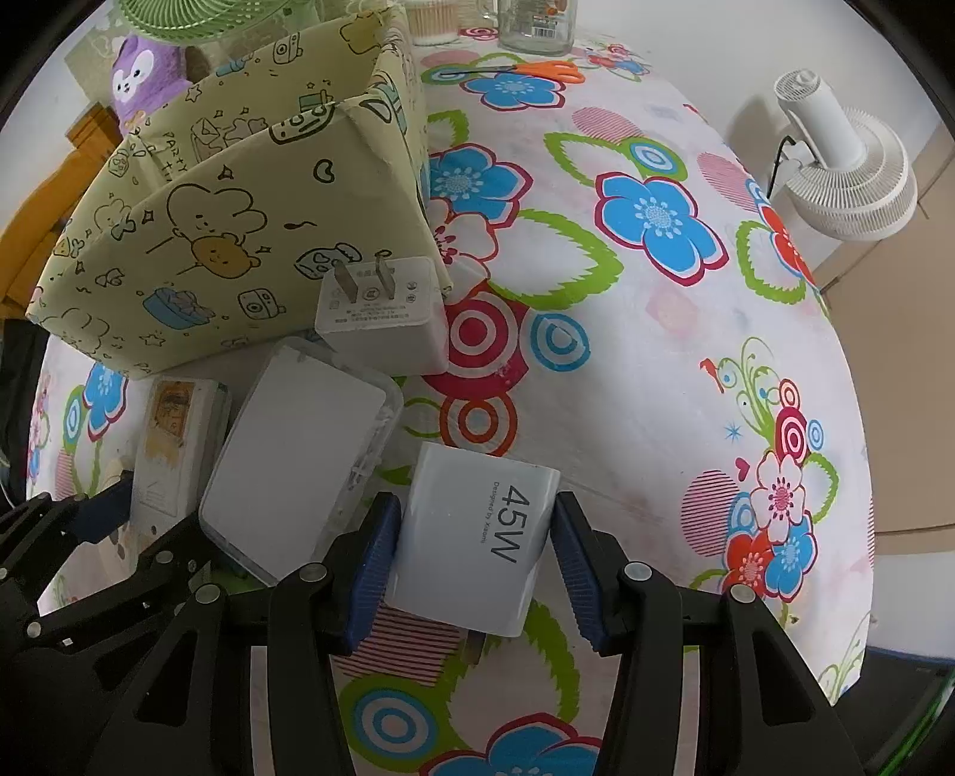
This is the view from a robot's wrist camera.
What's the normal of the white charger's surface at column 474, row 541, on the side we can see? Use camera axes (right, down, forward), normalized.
(-0.02, -0.26, -0.97)
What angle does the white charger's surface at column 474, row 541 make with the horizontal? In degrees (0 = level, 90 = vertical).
3 degrees
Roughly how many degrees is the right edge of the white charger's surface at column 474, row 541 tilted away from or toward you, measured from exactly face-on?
2 degrees toward
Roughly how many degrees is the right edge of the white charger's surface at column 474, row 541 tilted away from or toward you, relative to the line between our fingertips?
2 degrees toward
